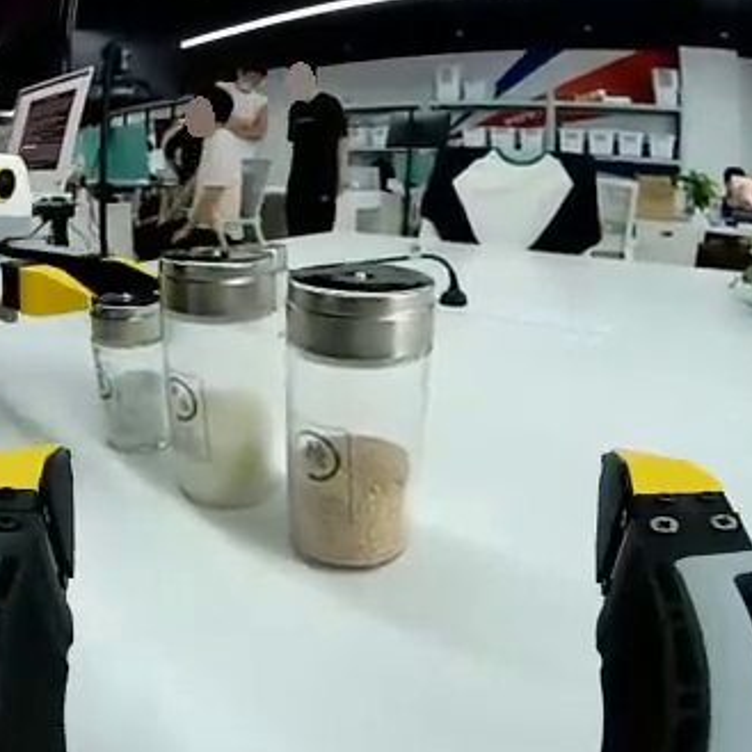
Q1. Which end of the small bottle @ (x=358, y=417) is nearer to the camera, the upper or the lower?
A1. Upper

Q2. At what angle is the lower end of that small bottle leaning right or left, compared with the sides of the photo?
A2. 2° left

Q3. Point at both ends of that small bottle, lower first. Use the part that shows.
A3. (x=351, y=567) and (x=364, y=264)

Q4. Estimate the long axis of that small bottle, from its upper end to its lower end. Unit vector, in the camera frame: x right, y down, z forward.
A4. (-0.04, 0.92, 0.39)

